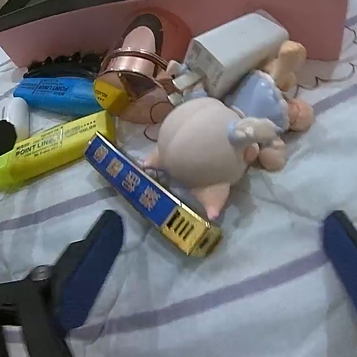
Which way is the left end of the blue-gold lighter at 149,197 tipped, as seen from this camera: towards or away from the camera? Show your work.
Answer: Ends: left 90,140; right 211,251
Axis, right to left (right, down, forward): x=-0.68, y=-0.54, z=0.49
Result: Away from the camera
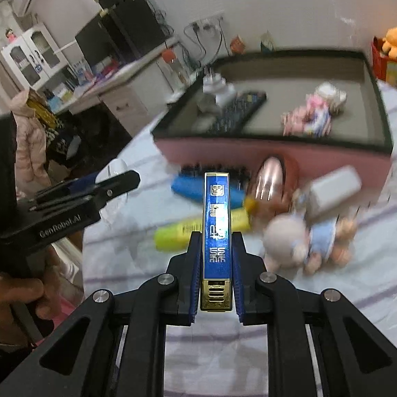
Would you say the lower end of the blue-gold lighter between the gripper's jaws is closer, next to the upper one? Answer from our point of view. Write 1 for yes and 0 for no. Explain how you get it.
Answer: Ends: lower 216,311; upper 218,172
Axis, upper to lower (right, down, forward): x=-0.05, y=0.89, z=-0.45
Result: 1
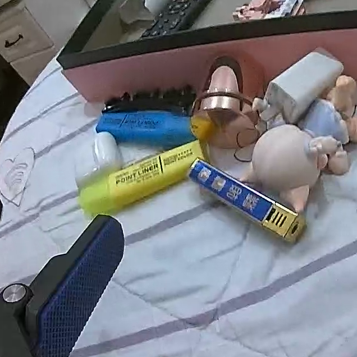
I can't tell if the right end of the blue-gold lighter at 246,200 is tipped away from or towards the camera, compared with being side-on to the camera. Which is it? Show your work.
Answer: Ends: right 302,233; left 191,165
Axis, left to right (right, down, forward): x=0.61, y=0.44, z=-0.66
Result: Towards the camera
